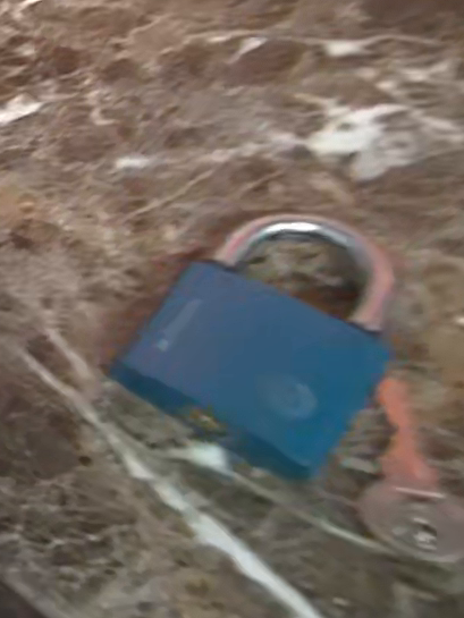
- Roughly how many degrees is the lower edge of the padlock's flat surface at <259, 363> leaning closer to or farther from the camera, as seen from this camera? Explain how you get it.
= Normal (right, down, forward): (0.18, -0.47, -0.86)
Result: 26° closer to the camera
